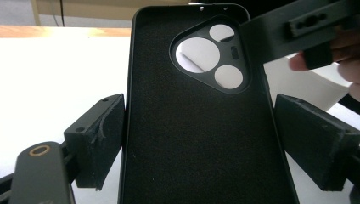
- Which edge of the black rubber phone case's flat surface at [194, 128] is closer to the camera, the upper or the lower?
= The lower edge
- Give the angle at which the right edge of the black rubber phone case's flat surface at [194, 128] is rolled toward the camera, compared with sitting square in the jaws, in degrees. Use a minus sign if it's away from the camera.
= -1
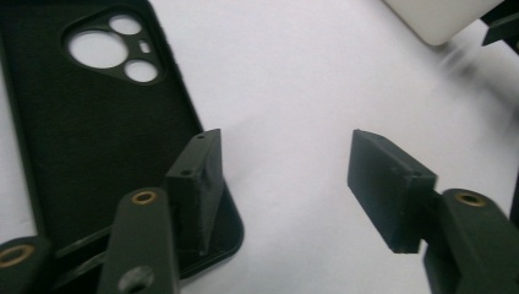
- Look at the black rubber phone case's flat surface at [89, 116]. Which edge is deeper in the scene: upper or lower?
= The upper edge
